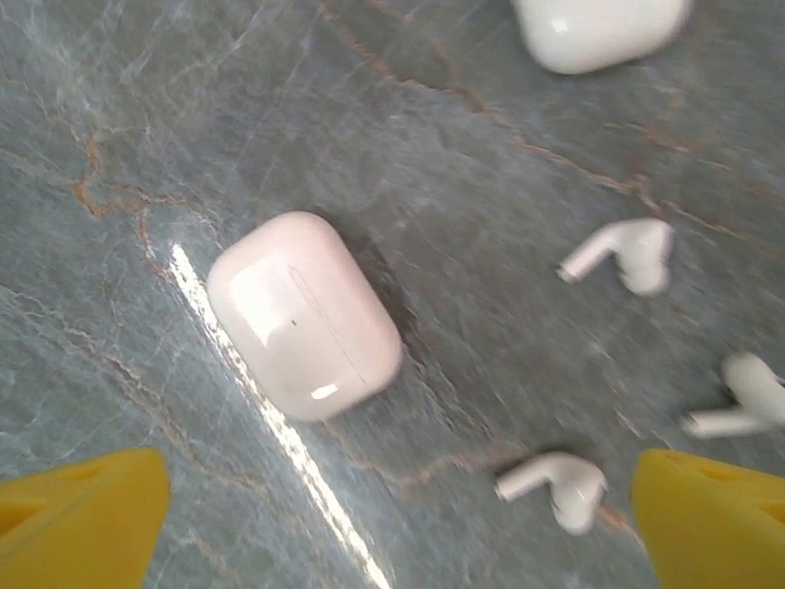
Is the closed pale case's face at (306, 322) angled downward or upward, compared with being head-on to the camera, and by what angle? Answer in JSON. {"direction": "down", "degrees": 7}
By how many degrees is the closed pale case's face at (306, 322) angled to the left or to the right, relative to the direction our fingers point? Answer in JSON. {"direction": "right", "degrees": 1}
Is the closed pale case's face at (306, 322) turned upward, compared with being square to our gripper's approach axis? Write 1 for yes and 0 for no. 1
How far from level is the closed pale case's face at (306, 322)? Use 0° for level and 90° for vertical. 3 degrees
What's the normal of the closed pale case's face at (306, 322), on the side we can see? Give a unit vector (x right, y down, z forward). x=0.00, y=0.07, z=-1.00
